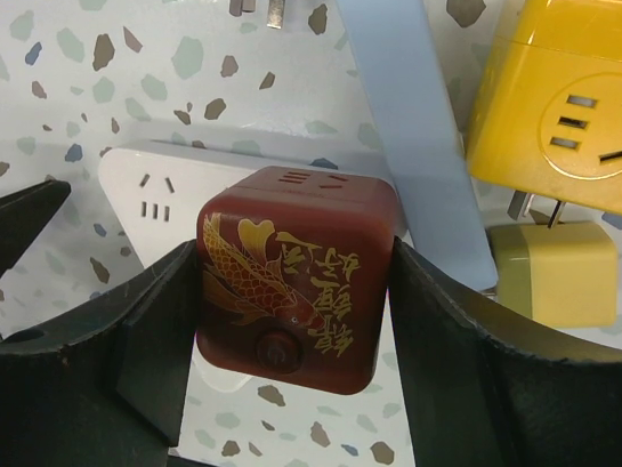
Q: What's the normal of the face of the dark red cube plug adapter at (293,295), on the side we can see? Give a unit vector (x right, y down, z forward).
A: x=-0.20, y=0.32, z=-0.93
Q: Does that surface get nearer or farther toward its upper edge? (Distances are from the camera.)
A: Nearer
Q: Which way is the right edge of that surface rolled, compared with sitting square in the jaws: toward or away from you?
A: Toward
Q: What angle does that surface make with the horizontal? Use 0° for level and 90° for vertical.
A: 8 degrees
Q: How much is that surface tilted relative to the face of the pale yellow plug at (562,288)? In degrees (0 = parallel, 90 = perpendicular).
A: 6 degrees
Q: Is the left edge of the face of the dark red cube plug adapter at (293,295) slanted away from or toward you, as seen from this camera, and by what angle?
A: Away by 15 degrees
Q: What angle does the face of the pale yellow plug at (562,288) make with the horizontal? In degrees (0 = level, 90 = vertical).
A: 2 degrees
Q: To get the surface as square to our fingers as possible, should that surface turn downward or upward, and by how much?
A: Turn it down by 30 degrees
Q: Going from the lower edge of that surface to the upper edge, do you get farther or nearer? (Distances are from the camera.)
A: Nearer
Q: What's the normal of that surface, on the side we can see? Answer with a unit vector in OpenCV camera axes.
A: x=-0.26, y=0.39, z=-0.88
